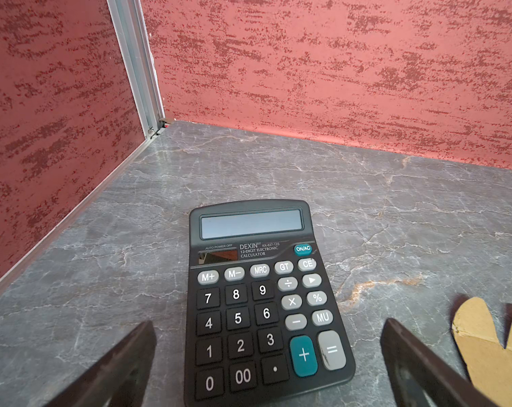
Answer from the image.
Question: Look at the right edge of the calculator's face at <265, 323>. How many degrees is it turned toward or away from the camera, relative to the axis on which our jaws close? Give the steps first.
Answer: Normal (right, down, forward): x=0.08, y=-0.62, z=-0.78
Line between the fingertips: x=1.00, y=0.00, z=-0.04
Result: Away by 6 degrees.

